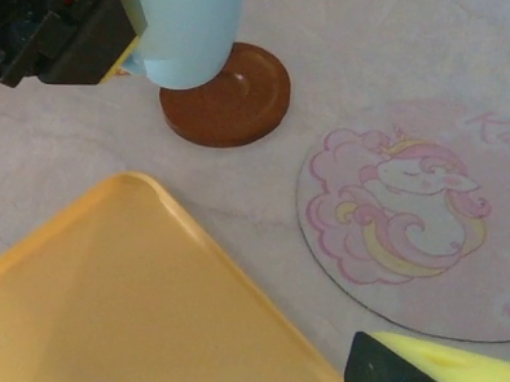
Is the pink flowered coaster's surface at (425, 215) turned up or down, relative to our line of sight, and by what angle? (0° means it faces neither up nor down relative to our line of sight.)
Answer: up by 29°
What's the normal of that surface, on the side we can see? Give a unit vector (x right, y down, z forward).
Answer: (0.00, -0.50, -0.87)
